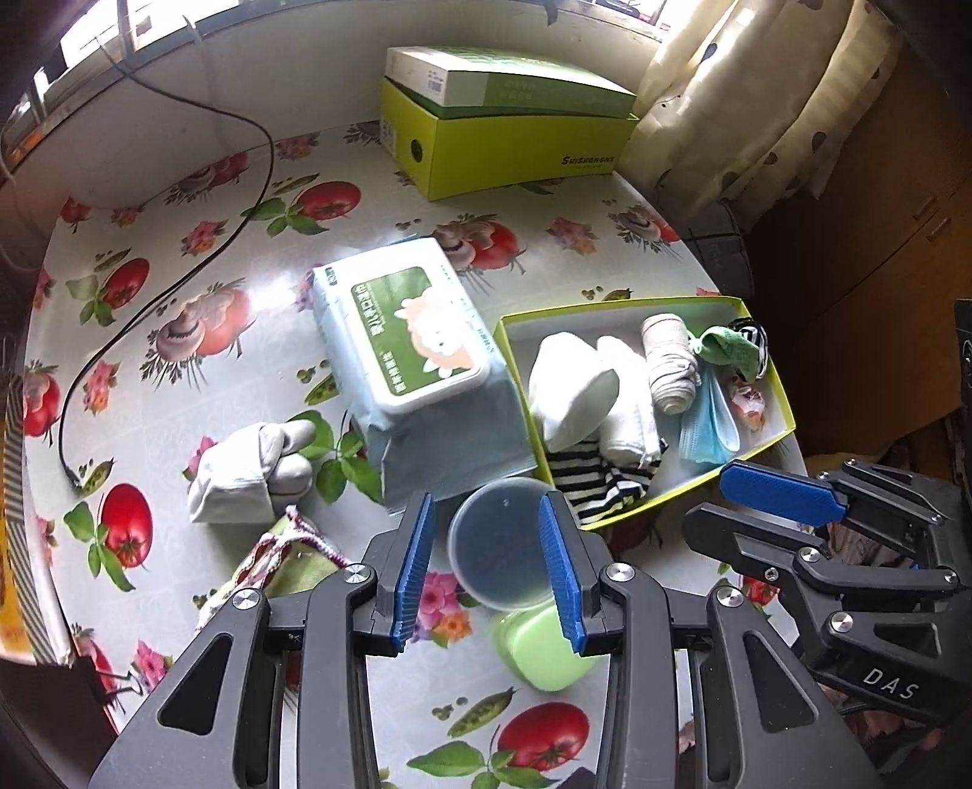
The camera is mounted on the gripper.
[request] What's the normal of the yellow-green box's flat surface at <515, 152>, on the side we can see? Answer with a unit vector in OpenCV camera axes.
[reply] (0.49, 0.84, -0.23)
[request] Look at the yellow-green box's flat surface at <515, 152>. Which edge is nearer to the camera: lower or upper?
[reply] Upper
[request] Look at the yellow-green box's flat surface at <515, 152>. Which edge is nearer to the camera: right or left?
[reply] Left
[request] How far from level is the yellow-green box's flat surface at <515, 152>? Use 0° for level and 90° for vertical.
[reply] 89 deg
